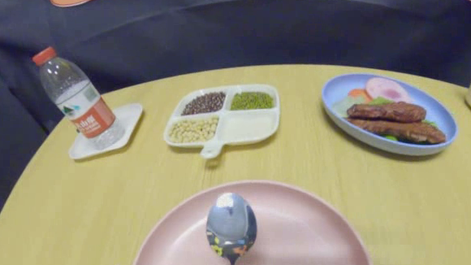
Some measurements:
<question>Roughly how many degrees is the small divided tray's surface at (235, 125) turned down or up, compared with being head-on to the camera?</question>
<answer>51 degrees up</answer>
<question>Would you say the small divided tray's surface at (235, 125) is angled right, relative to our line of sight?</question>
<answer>Nope</answer>
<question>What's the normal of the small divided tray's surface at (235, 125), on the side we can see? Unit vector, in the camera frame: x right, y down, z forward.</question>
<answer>[-0.18, -0.75, -0.64]</answer>
